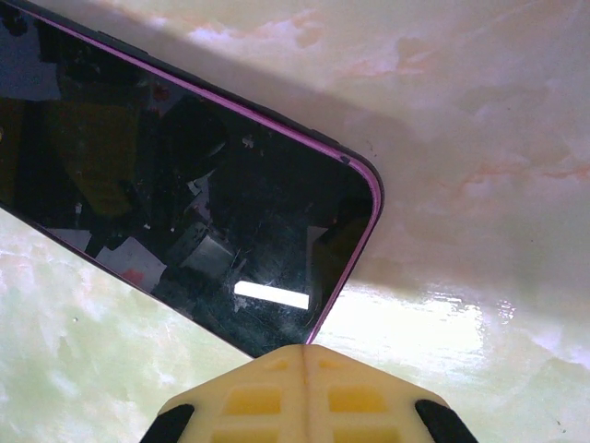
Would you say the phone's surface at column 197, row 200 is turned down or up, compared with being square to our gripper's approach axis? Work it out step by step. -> Normal (right, down, forward): [-0.29, 0.27, -0.92]
Fingers: [0.01, -0.42, 0.91]
Result: Up
